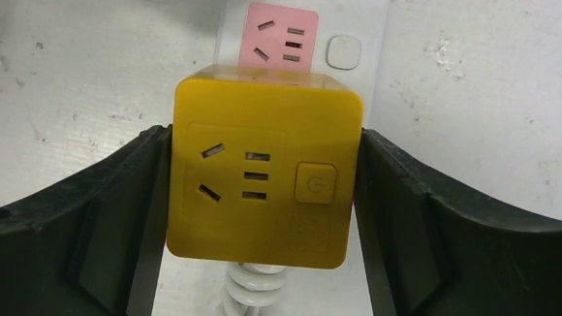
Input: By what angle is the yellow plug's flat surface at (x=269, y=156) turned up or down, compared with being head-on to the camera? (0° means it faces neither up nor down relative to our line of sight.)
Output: 15 deg down
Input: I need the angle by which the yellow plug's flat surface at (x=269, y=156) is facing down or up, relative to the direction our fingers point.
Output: 45 deg up
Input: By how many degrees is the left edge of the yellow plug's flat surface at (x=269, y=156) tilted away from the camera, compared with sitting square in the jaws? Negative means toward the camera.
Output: 0
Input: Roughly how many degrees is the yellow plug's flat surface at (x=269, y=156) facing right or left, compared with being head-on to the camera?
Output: 0 deg
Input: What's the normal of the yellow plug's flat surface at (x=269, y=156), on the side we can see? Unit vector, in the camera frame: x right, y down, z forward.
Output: (0.03, 0.26, -0.97)
